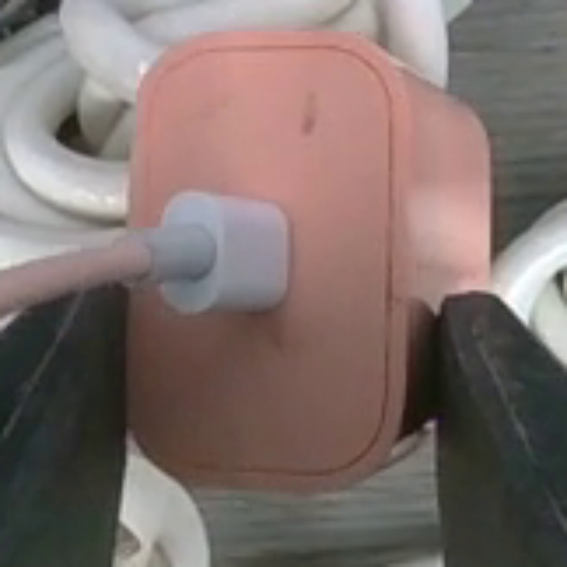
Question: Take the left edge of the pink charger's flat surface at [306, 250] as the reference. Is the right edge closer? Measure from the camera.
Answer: Yep

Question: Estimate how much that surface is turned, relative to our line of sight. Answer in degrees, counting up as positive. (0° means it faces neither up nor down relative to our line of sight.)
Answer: 5

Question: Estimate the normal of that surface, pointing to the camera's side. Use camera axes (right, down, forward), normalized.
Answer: (-0.25, -0.07, -0.97)

